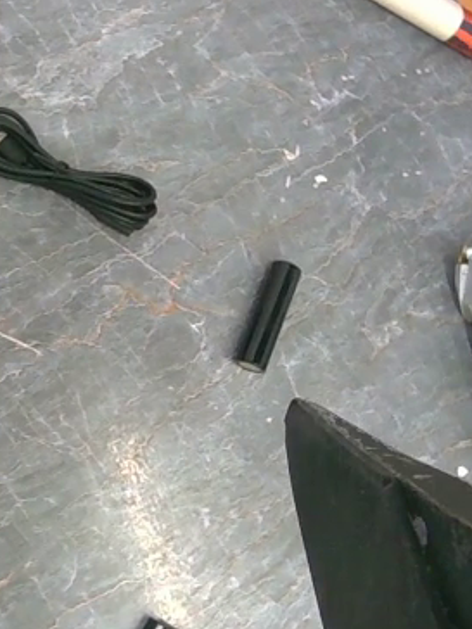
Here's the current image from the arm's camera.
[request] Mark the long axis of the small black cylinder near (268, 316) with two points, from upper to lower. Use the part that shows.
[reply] (287, 262) and (249, 370)
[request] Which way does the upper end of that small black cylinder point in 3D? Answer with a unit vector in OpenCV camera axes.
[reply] [0.32, -0.90, 0.30]
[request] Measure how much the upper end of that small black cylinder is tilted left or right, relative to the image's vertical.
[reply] 19° right
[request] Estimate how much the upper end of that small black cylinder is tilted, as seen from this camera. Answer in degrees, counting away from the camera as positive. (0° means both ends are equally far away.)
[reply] 18
